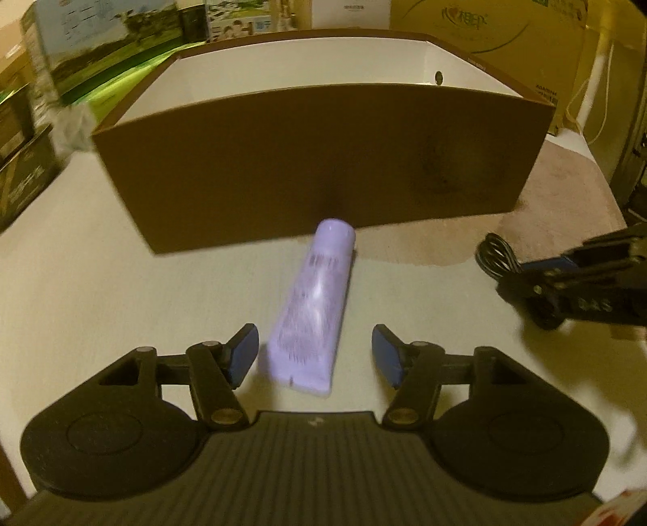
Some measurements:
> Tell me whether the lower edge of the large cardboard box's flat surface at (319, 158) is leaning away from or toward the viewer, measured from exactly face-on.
away from the viewer
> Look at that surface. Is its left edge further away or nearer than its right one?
nearer
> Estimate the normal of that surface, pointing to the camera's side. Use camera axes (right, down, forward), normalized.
(0.17, 0.79, -0.58)
